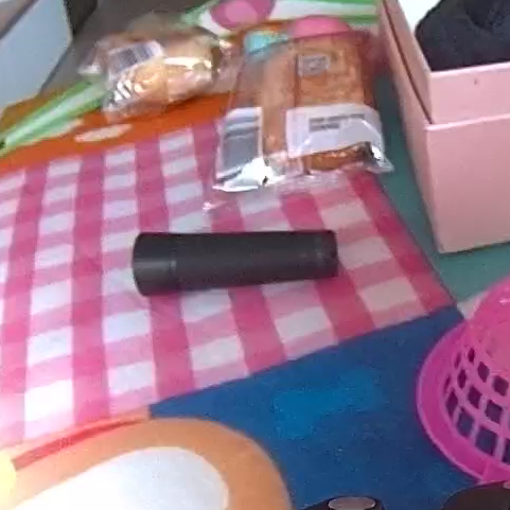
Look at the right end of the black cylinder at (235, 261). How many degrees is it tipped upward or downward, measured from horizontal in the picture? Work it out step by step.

Ends: right (340, 254); left (130, 268)
Result: 4° upward.

